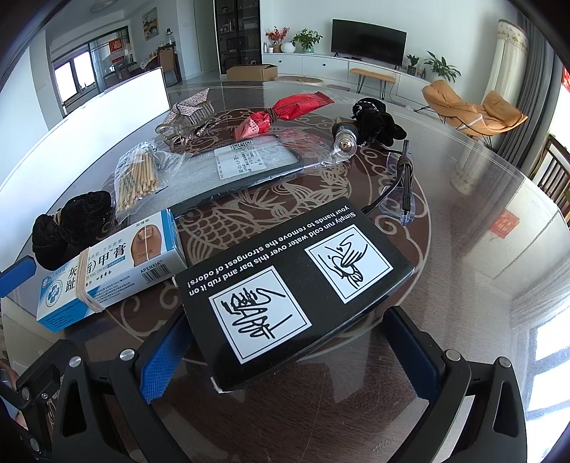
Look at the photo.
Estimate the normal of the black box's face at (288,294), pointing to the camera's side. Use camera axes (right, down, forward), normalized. [0.00, -0.62, -0.79]
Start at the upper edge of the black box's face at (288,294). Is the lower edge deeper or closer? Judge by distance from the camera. closer
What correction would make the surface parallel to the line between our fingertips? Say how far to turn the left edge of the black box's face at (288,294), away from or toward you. turn it away from me by 1 degree
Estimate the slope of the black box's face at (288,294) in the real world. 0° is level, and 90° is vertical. 1 degree
